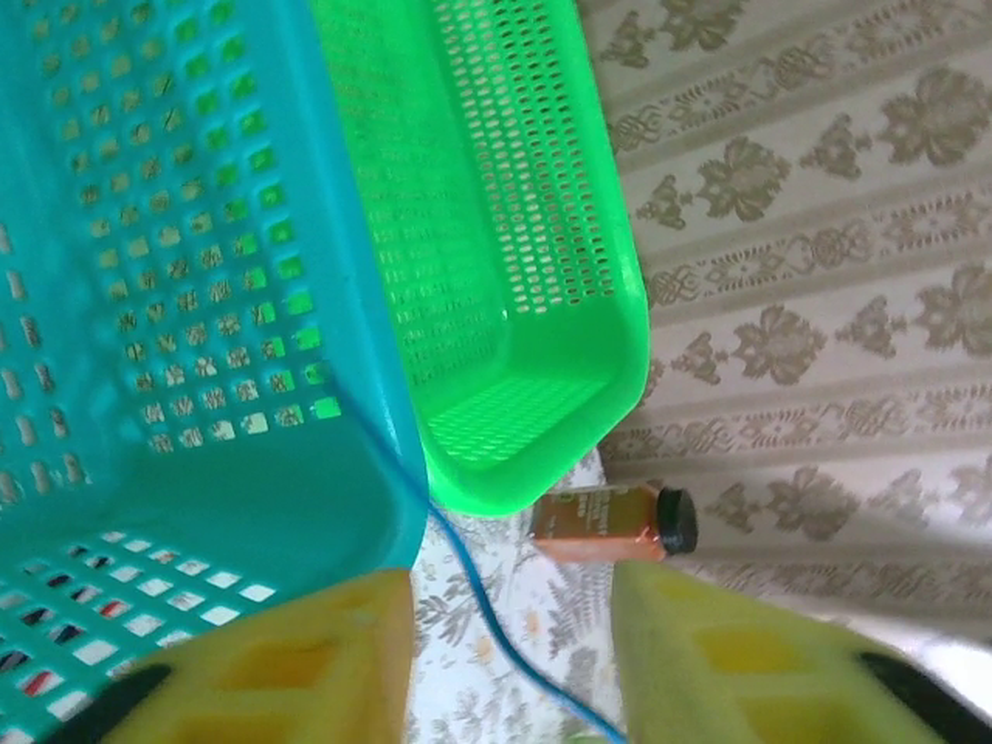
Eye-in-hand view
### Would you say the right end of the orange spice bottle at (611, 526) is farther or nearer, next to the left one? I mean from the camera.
nearer

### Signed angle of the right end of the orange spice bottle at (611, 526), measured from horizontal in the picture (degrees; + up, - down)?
4

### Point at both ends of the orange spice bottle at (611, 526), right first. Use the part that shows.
(696, 520) and (530, 531)

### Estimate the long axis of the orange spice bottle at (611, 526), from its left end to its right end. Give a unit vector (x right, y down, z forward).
[0.84, -0.19, -0.51]

